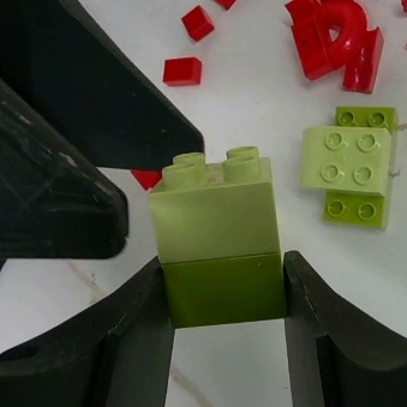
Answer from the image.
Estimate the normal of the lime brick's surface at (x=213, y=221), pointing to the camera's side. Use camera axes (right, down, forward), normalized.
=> [-0.11, 0.32, -0.94]
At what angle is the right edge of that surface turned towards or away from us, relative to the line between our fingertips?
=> towards us by 1 degree
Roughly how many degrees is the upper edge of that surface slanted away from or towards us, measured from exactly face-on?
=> towards us by 21 degrees
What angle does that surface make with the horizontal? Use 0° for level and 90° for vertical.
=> 33 degrees
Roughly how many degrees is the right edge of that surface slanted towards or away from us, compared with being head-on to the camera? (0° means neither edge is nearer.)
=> towards us by 6 degrees
